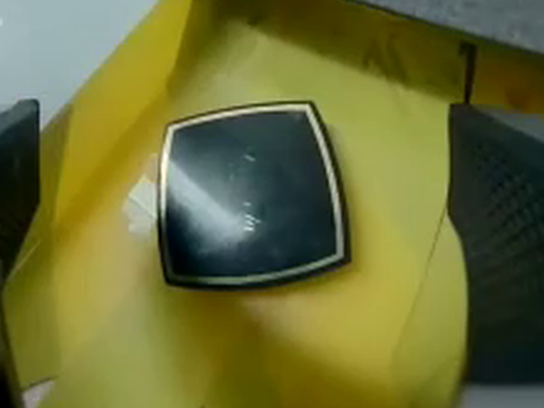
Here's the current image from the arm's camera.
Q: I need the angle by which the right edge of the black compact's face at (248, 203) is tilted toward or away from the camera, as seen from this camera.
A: toward by 8°
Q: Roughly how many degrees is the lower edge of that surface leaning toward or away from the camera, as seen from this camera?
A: toward by 9°
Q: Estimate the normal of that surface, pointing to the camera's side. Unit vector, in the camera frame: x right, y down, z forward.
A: (-0.08, -0.15, -0.98)
